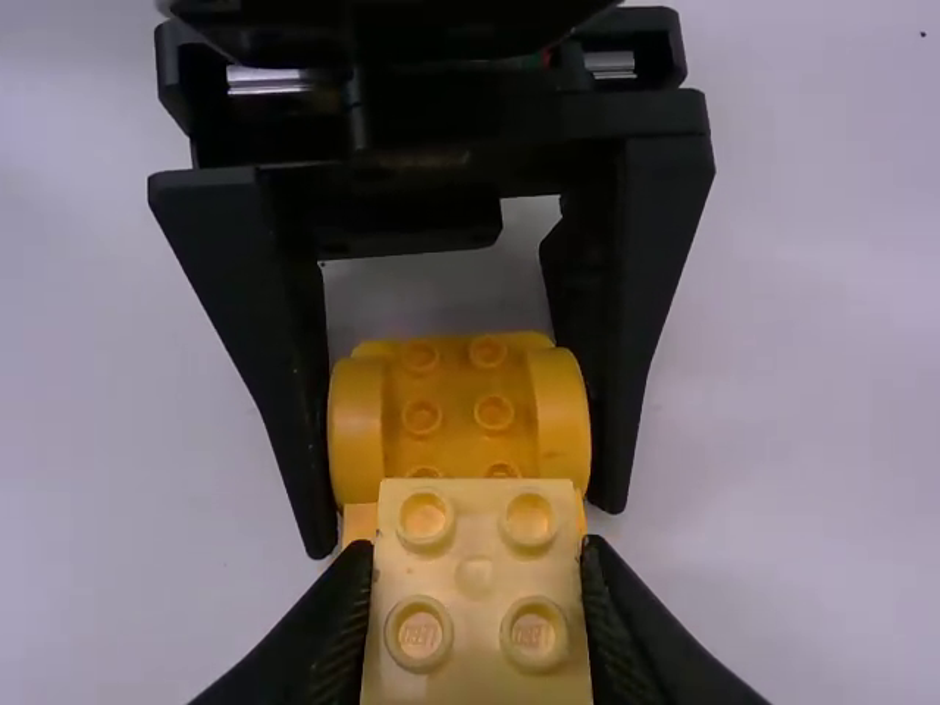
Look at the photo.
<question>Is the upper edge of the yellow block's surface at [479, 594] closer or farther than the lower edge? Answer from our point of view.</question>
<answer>farther</answer>
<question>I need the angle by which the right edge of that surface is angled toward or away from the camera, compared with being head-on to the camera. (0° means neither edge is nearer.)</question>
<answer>1° away</answer>
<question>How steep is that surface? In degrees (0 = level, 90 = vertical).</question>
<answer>1°</answer>
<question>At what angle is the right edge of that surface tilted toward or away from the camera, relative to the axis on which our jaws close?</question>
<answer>1° away</answer>
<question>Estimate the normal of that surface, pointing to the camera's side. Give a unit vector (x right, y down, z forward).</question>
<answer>(0.01, -0.52, -0.86)</answer>
